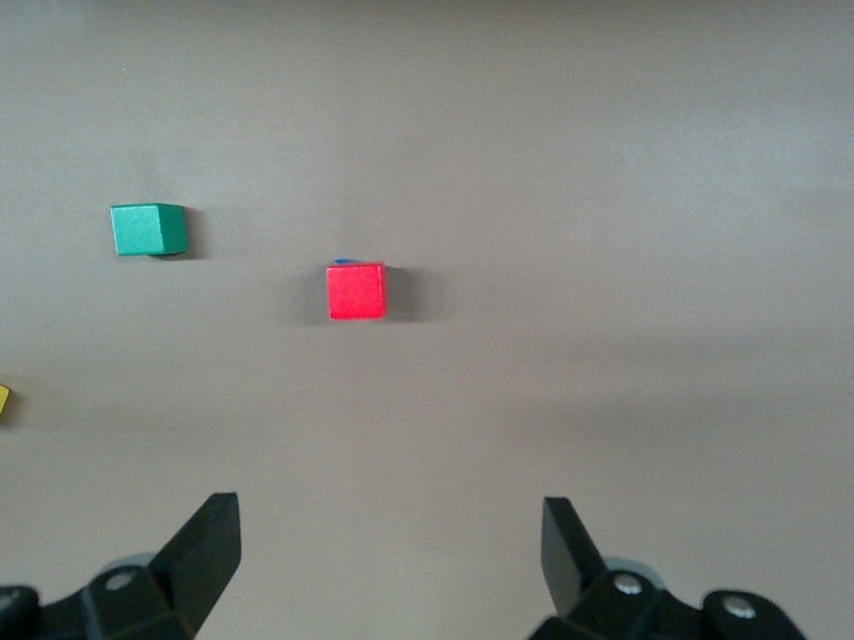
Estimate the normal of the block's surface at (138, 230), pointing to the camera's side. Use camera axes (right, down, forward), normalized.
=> [0.01, 0.17, -0.99]
